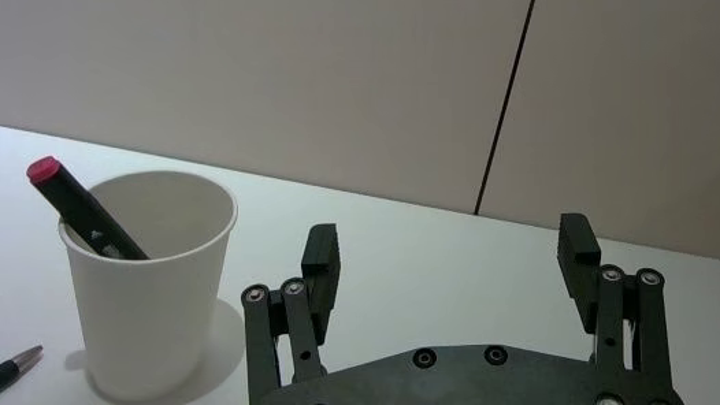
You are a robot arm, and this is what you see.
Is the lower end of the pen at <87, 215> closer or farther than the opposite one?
Farther.
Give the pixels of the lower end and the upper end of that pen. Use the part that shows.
<136, 266> and <35, 161>
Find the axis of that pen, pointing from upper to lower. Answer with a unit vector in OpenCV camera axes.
x=0.40, y=0.67, z=0.63
